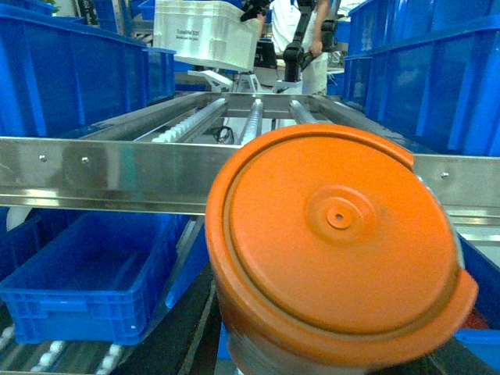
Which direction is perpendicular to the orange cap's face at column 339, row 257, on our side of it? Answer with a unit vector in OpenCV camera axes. x=0.02, y=-0.18, z=-0.98
